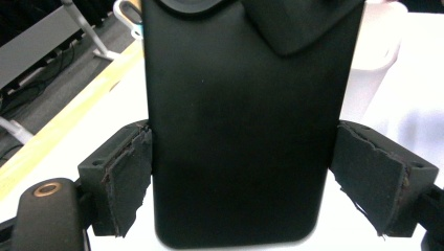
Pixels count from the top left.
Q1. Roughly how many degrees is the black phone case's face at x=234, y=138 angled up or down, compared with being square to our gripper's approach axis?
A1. 3° up

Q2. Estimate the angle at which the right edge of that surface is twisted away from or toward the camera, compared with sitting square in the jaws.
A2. 2° away from the camera

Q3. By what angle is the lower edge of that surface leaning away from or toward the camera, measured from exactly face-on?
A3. 19° away from the camera

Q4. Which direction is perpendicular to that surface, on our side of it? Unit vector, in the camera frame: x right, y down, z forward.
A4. x=0.03, y=0.27, z=-0.96

